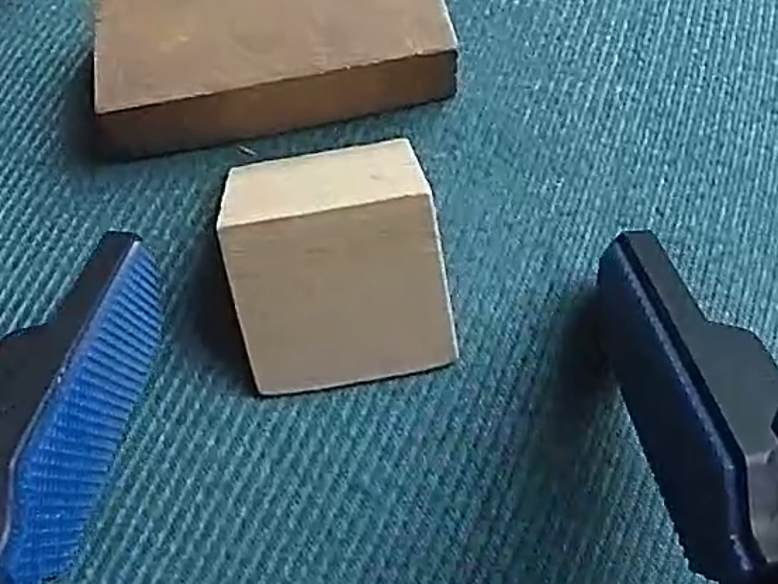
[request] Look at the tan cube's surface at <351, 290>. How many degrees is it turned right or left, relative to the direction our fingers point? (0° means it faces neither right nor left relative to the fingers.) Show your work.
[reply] Normal (right, down, forward): [0.07, 0.39, -0.92]
Fingers: [-0.01, -0.54, 0.84]
Result: 4° right
